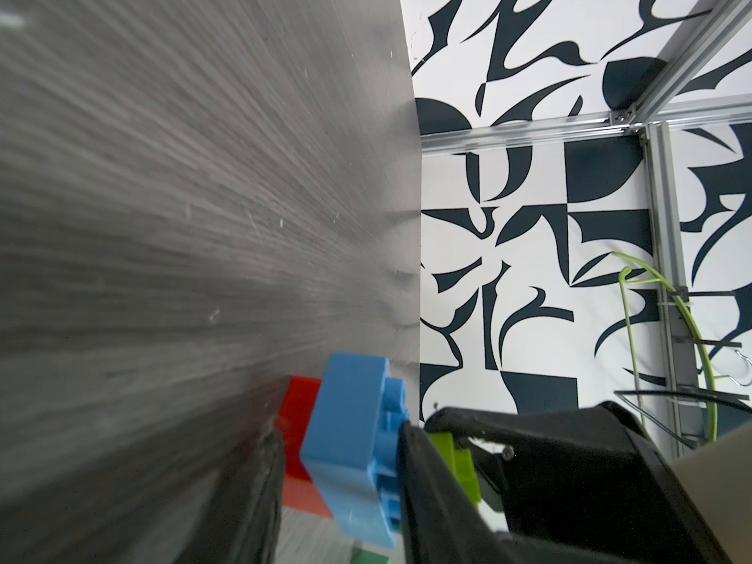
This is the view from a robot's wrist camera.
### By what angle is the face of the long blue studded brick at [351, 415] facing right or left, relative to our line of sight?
4 degrees left

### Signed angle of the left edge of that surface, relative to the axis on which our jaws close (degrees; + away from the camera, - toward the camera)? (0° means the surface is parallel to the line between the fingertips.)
6

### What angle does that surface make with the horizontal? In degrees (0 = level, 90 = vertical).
82 degrees

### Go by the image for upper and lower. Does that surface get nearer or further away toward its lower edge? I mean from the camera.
Nearer

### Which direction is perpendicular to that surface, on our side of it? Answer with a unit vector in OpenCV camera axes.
[-0.01, -0.63, -0.77]

